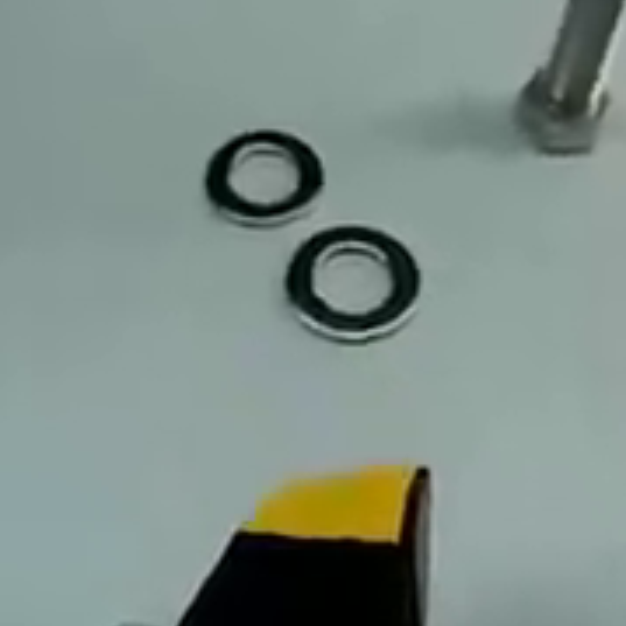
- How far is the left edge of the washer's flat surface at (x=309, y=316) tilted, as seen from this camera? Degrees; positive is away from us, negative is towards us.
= 1
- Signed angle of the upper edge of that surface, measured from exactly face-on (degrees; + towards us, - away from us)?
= -30
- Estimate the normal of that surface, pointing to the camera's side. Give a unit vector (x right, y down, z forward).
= [-0.01, -0.50, -0.87]
